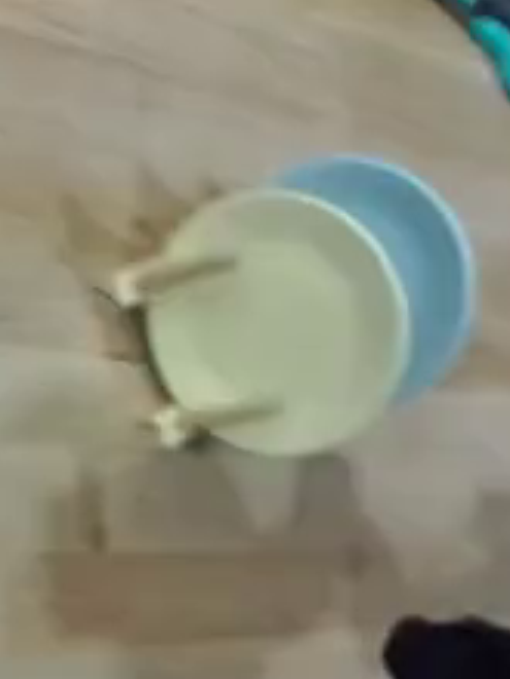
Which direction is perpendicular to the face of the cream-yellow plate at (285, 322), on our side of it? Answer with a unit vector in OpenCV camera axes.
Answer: x=-0.48, y=0.26, z=-0.84
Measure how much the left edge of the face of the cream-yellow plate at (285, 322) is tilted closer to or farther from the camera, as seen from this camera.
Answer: 29 deg farther
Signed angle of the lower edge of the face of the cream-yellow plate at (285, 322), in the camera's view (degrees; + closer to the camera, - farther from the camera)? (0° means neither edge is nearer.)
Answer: -16
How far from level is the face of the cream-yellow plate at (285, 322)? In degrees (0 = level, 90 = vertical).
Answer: 81 deg
